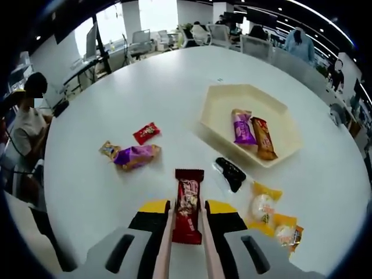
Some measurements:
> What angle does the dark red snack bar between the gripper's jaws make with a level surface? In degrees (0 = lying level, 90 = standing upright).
0°
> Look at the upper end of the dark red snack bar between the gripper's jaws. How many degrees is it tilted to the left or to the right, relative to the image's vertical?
4° right
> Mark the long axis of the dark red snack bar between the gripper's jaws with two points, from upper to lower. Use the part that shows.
189,168 and 184,244
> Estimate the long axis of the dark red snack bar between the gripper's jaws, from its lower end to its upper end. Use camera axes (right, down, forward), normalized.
(0.07, -0.79, 0.61)
